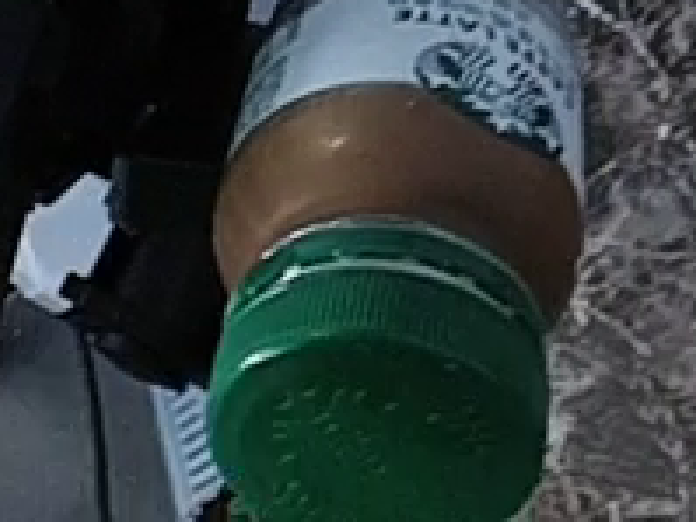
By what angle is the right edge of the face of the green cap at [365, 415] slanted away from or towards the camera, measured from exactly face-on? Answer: towards the camera by 6 deg
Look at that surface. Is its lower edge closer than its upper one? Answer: no
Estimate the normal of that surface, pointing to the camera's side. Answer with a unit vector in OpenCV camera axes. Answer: [-0.10, 0.51, -0.85]
